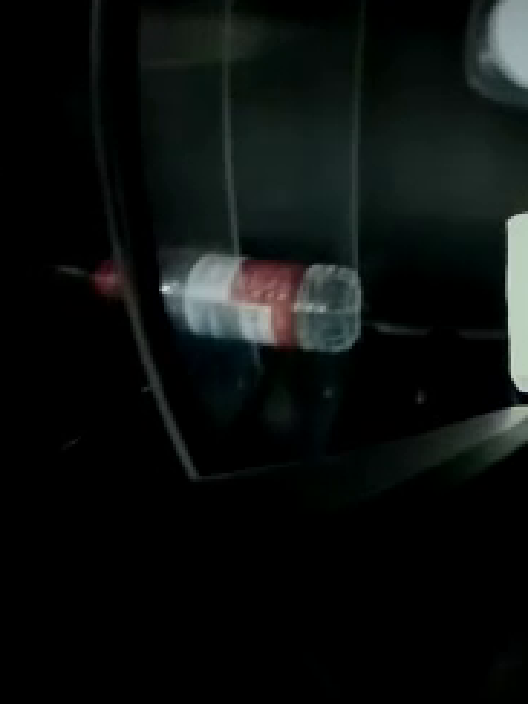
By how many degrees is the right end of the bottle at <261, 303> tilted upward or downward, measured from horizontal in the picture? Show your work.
Ends: right <361, 312>; left <156, 289>
Result: 6° down
